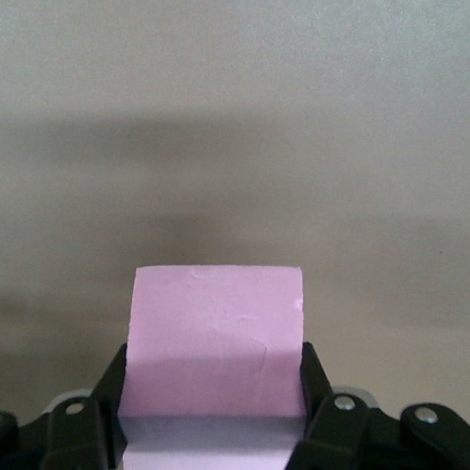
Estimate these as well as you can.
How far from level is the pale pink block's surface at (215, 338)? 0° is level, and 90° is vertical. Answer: 52°
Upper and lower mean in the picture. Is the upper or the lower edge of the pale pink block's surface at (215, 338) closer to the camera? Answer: lower
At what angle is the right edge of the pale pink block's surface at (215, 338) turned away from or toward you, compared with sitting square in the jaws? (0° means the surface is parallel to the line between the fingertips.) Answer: 0°
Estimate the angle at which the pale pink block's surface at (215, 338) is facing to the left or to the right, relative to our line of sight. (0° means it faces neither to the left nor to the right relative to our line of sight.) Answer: left by 4°
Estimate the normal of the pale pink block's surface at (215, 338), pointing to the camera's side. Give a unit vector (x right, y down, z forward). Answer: x=-0.03, y=-0.49, z=-0.87
